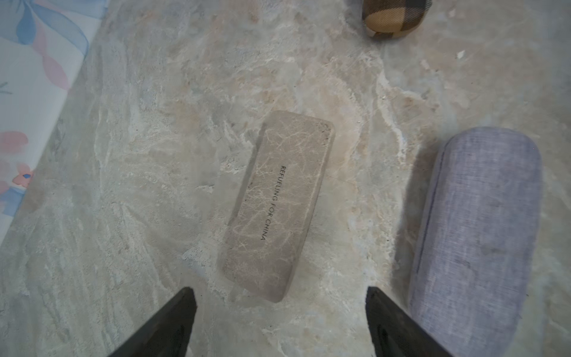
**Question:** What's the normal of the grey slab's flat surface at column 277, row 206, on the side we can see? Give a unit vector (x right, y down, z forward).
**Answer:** x=-0.24, y=-0.15, z=-0.96

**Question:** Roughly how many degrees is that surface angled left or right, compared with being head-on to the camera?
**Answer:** 16° left.

